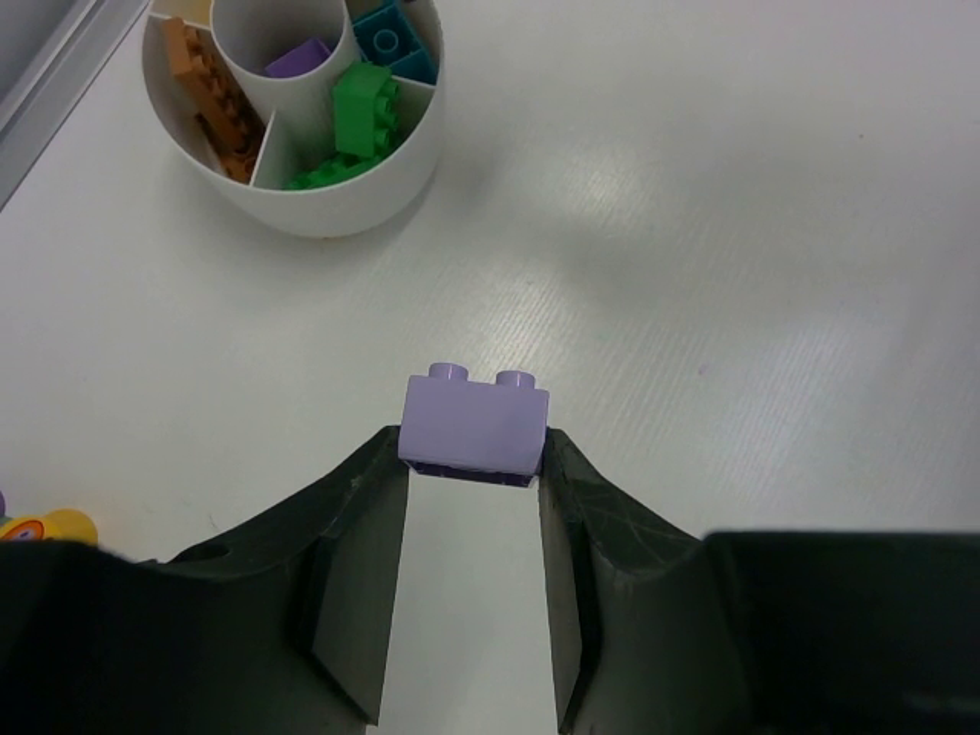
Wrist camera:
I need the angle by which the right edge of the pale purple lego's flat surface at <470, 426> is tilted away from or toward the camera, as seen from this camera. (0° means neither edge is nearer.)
2 deg toward the camera

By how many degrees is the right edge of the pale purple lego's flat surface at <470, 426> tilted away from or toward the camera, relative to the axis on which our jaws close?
1 deg away from the camera

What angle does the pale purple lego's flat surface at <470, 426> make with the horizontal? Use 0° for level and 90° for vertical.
3 deg

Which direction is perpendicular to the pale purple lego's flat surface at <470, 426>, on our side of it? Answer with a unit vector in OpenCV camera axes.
x=0.00, y=-0.14, z=-0.99

